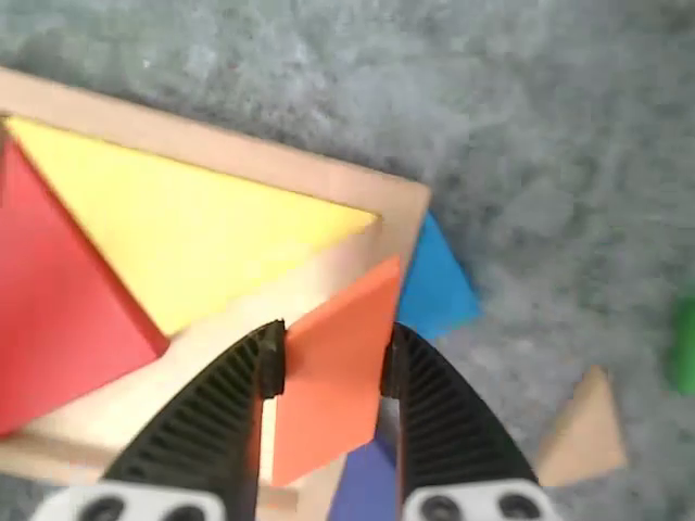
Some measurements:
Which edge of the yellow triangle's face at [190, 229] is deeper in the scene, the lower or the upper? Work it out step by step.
Normal (right, down, forward): [-0.02, 0.32, -0.95]
Result: lower
